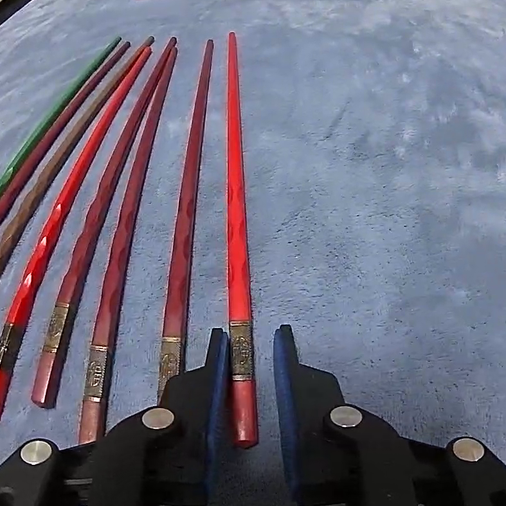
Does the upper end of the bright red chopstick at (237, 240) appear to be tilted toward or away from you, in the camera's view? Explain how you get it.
Ends: upper (232, 32); lower (246, 448)
Axis, lower to upper (right, down, forward): [-0.05, -0.84, 0.54]
Result: Away
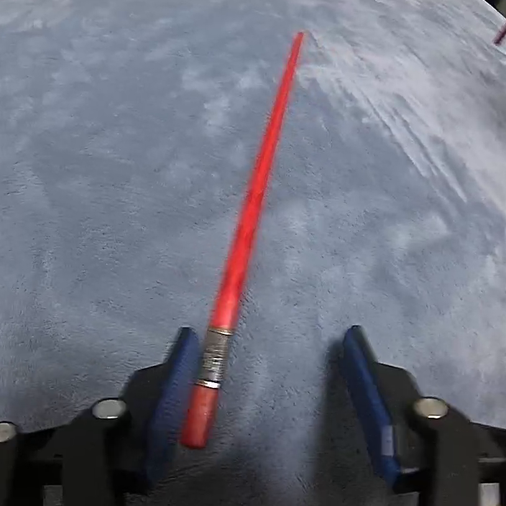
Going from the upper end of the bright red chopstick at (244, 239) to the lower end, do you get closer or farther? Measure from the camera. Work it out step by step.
Ends: lower (191, 448); upper (301, 32)
Axis, upper to lower (right, down, forward): [-0.21, 0.85, -0.49]
Result: Closer
